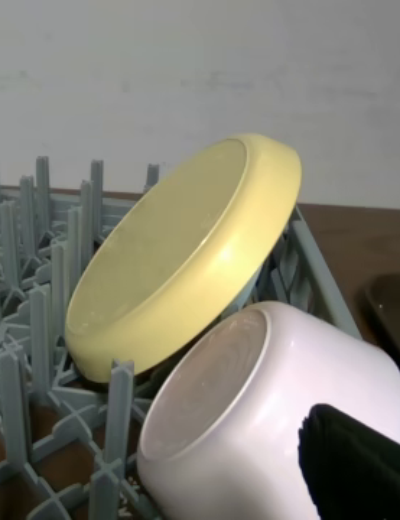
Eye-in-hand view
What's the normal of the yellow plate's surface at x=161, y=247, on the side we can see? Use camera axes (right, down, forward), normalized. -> x=-0.67, y=-0.62, z=-0.41
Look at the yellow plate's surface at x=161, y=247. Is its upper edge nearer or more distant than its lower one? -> More distant.
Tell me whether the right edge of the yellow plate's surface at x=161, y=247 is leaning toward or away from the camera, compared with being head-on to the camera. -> Toward.
